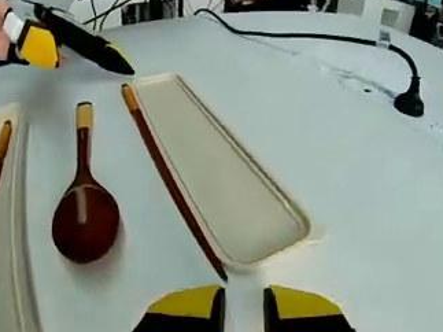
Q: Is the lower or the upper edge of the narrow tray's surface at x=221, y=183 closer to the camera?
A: Lower.
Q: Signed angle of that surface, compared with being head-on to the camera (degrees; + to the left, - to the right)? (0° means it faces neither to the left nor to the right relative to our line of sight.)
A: 0
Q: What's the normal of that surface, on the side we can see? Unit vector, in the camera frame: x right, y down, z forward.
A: x=0.00, y=-0.77, z=-0.64
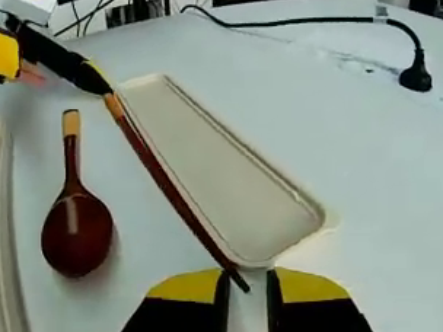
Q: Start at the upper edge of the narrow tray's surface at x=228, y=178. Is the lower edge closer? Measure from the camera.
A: Yep.
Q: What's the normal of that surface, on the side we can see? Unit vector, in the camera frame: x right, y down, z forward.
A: x=-0.08, y=-0.78, z=-0.63
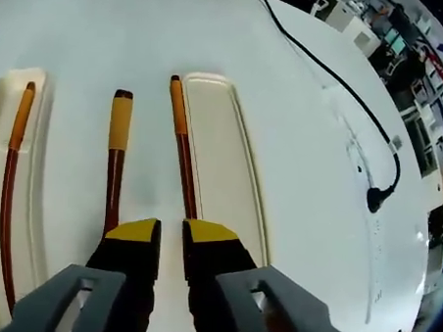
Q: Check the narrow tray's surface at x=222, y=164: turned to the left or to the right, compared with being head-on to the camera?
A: Right.
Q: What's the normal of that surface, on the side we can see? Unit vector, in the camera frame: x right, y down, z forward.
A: x=0.40, y=-0.33, z=-0.86
